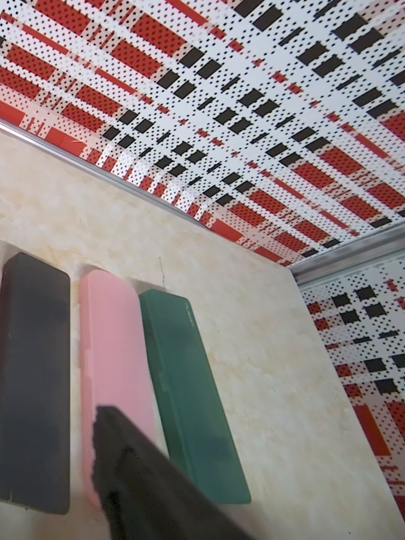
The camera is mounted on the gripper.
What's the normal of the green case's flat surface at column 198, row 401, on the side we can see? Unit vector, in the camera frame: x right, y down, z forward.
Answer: (0.75, -0.42, -0.50)
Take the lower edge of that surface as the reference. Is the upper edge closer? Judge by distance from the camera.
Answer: No
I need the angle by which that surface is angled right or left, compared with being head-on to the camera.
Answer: Right by 52 deg
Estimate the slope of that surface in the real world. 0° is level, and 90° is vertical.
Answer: 4 deg
